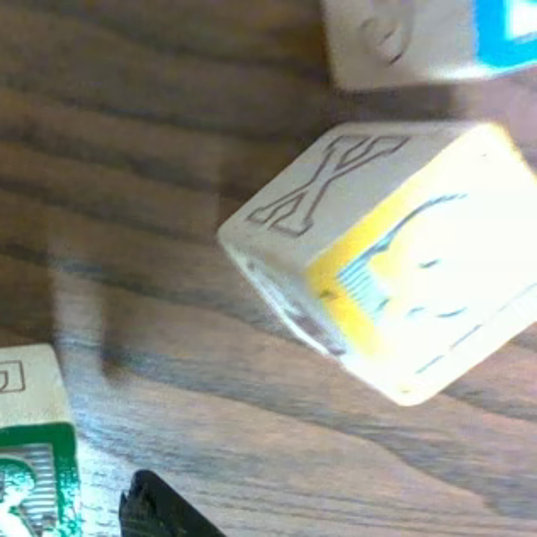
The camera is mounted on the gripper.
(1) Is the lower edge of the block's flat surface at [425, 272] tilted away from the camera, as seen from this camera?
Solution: Yes
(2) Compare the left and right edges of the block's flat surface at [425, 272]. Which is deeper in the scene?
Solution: The right edge
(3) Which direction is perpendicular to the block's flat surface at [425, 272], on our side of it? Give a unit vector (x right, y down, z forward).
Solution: x=0.44, y=0.24, z=-0.86
